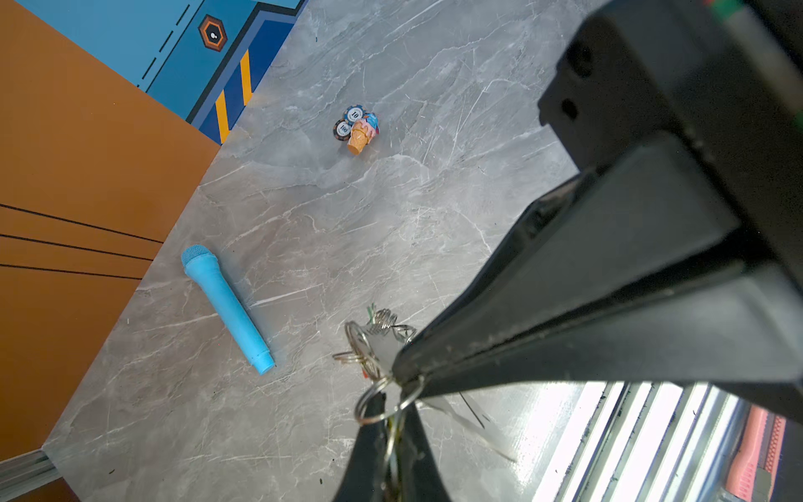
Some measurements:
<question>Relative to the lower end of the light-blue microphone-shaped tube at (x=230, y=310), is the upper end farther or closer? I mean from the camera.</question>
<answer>farther</answer>
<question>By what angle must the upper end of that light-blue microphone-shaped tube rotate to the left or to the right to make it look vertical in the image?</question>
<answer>turn it right by 32°</answer>
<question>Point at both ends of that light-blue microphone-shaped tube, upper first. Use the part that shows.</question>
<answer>(x=190, y=247) and (x=268, y=370)</answer>
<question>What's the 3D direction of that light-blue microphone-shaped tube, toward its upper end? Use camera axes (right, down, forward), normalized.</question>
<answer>(-0.65, -0.73, 0.18)</answer>
